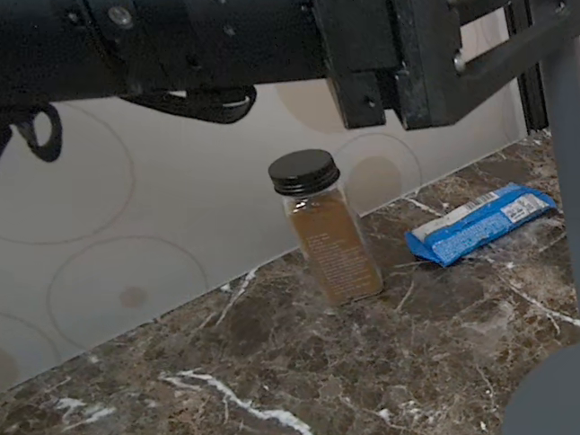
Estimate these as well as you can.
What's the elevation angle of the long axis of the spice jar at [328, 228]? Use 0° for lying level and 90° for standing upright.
85°

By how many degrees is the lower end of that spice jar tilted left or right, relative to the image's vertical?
22° right

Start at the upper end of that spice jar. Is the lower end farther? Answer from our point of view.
yes

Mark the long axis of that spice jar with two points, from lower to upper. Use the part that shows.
[356, 300] and [297, 151]

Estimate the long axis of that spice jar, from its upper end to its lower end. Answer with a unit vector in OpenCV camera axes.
(0.31, 0.87, 0.38)

